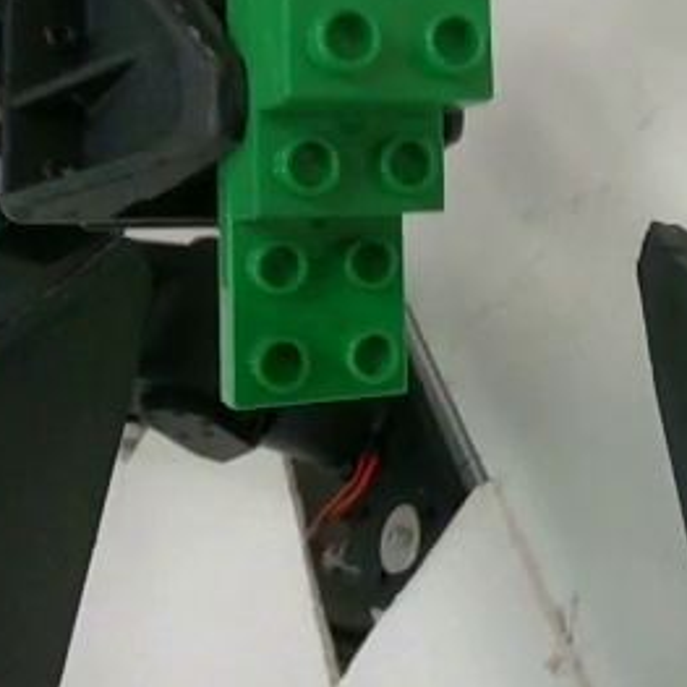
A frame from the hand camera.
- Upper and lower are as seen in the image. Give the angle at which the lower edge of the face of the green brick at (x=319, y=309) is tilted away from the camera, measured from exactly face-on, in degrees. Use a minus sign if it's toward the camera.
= 14
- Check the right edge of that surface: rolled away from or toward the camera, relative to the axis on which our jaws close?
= away
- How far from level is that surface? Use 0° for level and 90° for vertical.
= 81 degrees
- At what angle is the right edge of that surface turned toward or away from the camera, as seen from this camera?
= away by 11 degrees
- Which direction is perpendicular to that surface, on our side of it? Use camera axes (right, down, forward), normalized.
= [0.21, 0.26, -0.94]
